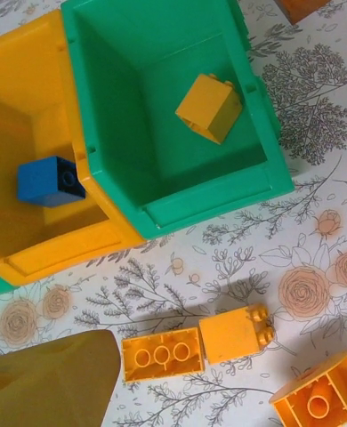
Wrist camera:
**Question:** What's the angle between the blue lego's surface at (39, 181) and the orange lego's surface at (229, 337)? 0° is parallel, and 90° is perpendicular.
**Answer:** 2°

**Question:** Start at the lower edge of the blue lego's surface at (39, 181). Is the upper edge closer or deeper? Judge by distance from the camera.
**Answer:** deeper

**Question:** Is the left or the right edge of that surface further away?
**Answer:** the left edge

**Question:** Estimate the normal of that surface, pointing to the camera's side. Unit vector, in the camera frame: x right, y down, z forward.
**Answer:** x=-0.46, y=-0.18, z=-0.87

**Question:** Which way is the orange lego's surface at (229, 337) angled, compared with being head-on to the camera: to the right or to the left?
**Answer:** left

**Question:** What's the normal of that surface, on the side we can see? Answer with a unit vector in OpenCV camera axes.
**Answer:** x=-0.48, y=-0.15, z=-0.87

